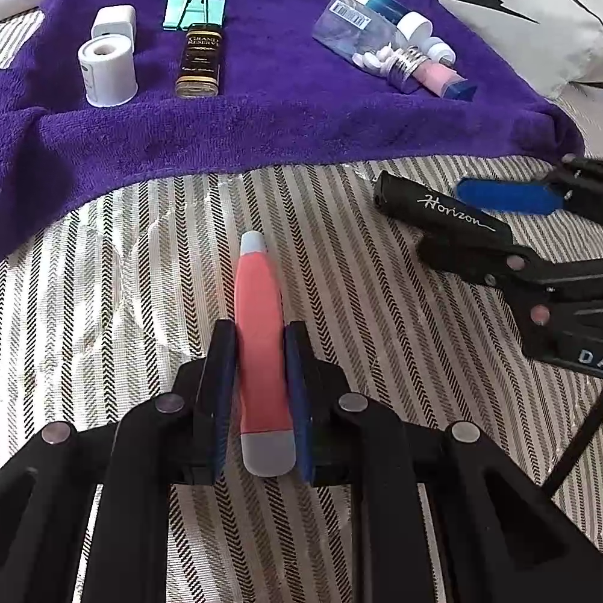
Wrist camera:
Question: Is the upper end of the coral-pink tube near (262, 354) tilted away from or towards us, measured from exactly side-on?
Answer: away from us

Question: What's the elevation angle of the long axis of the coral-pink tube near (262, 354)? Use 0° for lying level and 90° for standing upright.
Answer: 2°

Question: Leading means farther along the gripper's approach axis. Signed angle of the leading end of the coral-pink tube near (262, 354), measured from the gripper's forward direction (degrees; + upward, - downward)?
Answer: 45

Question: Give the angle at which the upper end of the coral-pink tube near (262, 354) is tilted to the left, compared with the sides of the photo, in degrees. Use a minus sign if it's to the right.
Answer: 4

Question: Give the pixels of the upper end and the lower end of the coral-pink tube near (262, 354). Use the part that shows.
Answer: (254, 230) and (270, 477)

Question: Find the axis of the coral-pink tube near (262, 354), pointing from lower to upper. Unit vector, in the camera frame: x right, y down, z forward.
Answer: (-0.11, -0.94, 0.34)

